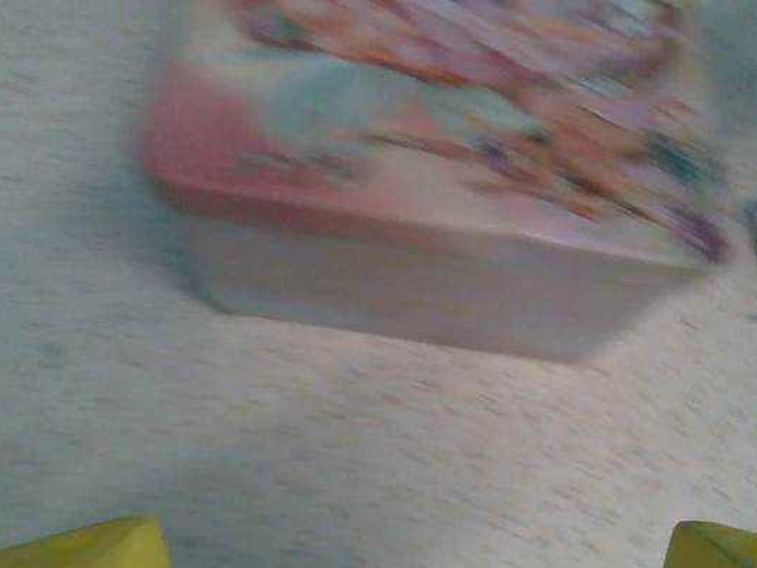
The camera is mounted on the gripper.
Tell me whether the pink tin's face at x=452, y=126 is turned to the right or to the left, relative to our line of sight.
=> right
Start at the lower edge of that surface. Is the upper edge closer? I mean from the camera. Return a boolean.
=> false
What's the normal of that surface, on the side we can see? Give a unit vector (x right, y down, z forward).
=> x=0.10, y=-0.49, z=-0.86
